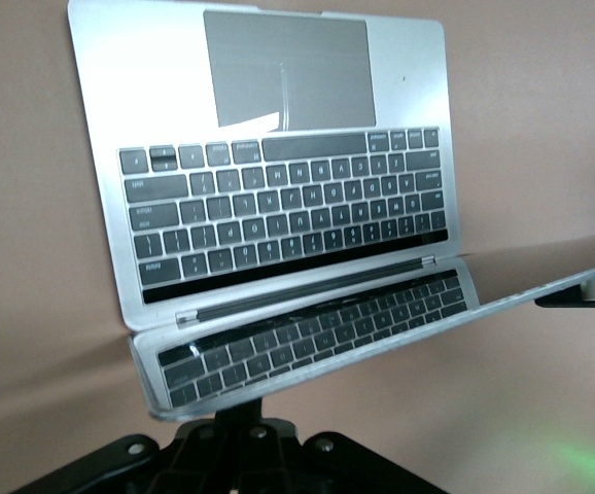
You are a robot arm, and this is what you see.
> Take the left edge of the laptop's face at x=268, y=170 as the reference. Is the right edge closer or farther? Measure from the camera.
farther
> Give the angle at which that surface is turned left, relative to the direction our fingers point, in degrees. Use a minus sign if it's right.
-23
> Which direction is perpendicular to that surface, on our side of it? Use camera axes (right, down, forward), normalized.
(0.45, 0.06, -0.89)
